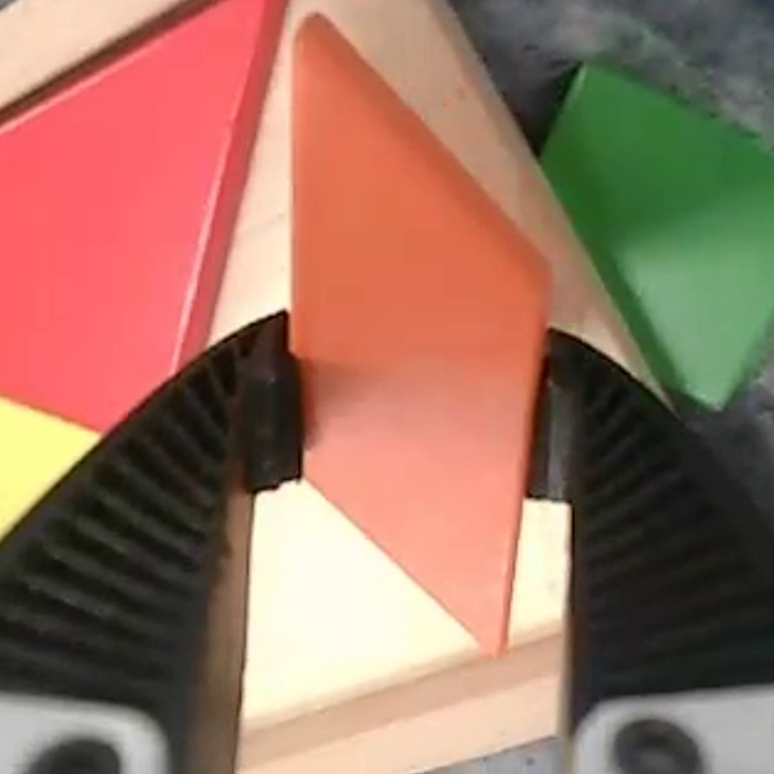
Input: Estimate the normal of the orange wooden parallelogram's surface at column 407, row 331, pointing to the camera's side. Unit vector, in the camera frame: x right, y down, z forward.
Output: x=-0.36, y=0.63, z=-0.69
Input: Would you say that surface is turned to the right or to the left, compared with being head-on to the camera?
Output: left
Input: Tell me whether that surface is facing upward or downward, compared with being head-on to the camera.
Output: down
